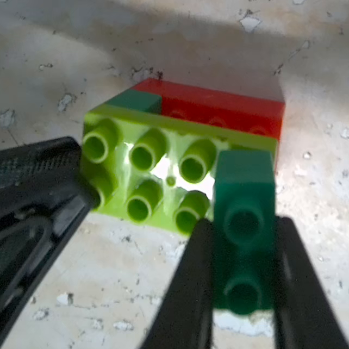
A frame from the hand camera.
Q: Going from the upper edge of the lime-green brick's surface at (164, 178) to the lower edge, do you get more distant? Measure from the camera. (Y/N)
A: Y
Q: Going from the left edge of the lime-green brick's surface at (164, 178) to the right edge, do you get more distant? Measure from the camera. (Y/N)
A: N
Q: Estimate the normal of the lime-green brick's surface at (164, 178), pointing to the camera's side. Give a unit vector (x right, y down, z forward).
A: (-0.29, 0.42, -0.86)
